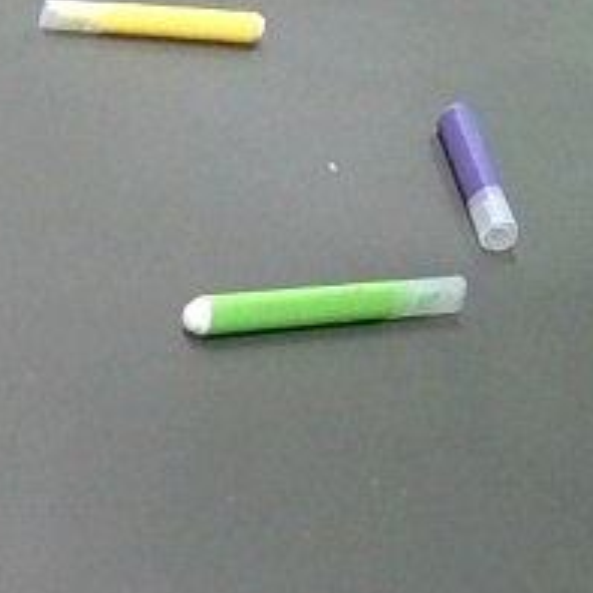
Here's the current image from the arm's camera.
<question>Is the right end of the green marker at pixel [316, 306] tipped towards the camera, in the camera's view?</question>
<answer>No</answer>
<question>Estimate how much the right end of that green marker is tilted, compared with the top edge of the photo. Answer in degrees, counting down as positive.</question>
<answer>-5</answer>
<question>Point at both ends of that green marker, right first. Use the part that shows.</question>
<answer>[464, 294] and [182, 317]</answer>
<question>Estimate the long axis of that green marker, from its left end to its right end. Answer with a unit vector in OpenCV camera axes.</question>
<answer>(0.79, -0.01, 0.62)</answer>
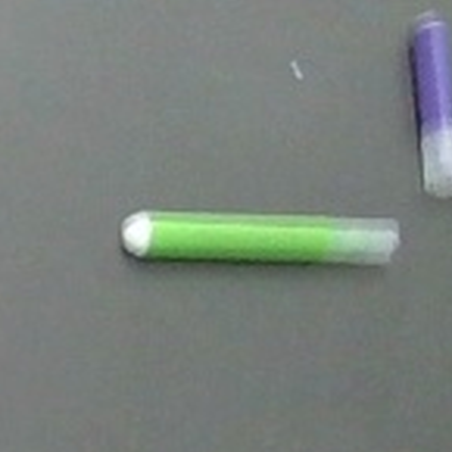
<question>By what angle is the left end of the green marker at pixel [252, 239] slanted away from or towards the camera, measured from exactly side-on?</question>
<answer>41 degrees towards the camera</answer>
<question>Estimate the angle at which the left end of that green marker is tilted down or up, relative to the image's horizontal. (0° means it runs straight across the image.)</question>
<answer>1 degree up</answer>
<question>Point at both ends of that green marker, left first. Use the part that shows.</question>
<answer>[122, 236] and [397, 242]</answer>
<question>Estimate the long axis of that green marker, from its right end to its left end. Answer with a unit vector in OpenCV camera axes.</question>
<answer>(-0.77, -0.06, -0.64)</answer>
